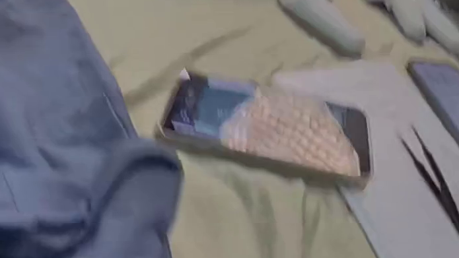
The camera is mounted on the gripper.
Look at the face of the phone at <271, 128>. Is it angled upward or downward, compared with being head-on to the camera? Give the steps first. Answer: Normal (right, down, forward): [0.15, -0.69, -0.71]
Result: up
